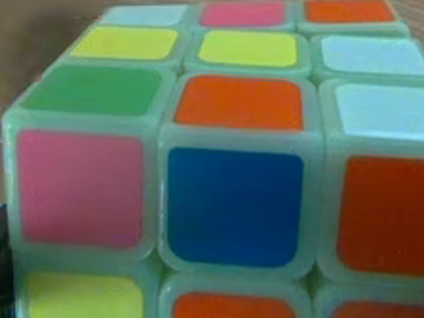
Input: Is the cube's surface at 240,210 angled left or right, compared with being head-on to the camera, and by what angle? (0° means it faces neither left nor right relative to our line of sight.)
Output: left by 3 deg
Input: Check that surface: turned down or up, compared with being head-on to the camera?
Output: down
